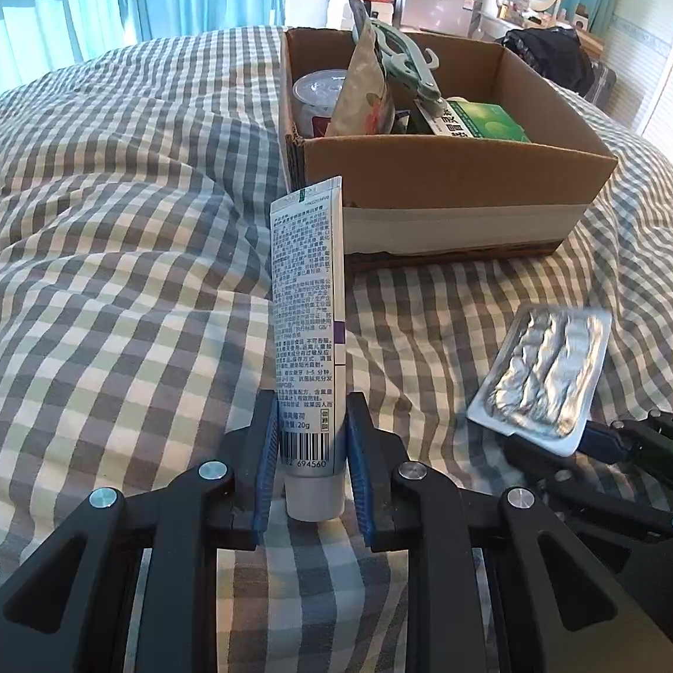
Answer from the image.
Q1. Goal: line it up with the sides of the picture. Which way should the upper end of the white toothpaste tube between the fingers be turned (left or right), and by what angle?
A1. Turn it right by 1 degree

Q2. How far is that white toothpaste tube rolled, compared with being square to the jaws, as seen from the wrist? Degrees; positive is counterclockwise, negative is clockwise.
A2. 1

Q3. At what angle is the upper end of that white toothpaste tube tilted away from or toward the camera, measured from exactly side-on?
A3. Away from the camera by 5 degrees

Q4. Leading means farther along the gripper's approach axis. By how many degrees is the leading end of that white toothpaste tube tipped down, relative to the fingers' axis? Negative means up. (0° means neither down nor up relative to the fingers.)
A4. -64

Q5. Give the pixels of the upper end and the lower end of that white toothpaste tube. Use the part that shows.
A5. (307, 176) and (312, 522)

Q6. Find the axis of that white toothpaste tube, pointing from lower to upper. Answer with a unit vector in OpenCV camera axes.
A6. [-0.02, -0.99, 0.11]

